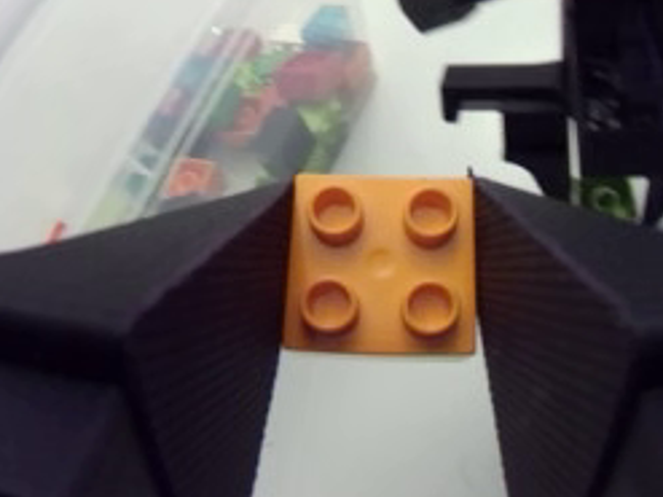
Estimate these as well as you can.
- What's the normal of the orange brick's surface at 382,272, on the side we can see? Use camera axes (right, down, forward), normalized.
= x=-0.10, y=-0.11, z=-0.99
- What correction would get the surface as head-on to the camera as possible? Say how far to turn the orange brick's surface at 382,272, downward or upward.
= turn it 4 degrees down
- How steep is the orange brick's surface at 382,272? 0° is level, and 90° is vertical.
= 22 degrees
